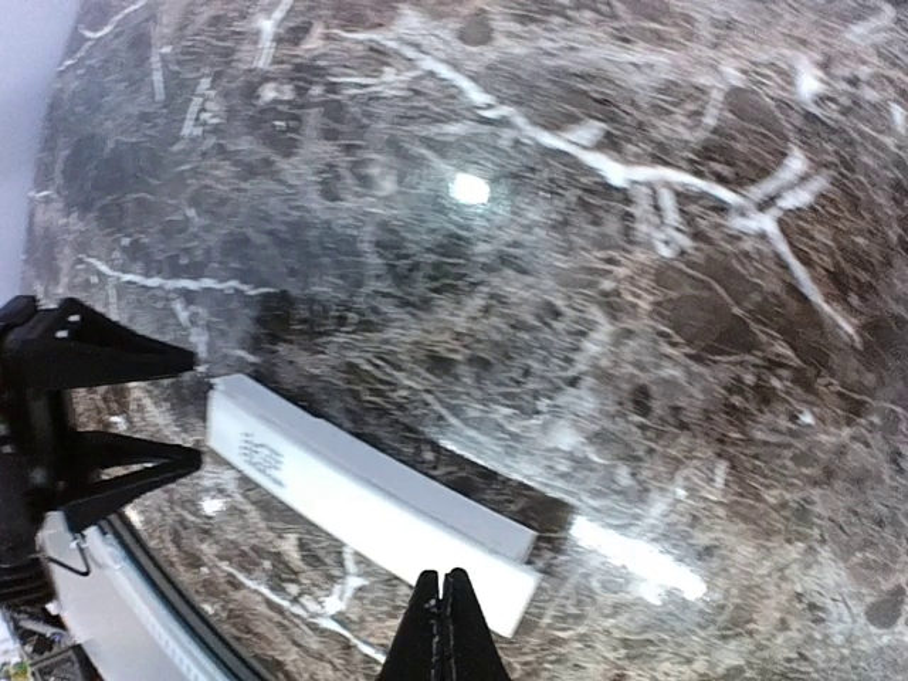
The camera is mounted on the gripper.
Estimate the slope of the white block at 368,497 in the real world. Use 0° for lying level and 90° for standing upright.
3°.
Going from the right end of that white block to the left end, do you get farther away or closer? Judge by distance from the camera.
Farther away.
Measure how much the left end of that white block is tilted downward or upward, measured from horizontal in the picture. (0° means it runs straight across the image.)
28° up.
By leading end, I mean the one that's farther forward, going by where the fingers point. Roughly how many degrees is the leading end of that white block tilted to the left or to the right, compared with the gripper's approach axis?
61° left.
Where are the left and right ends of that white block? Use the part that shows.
203,400 and 542,579
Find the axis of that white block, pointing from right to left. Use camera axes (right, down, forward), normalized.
x=-0.88, y=-0.29, z=0.38
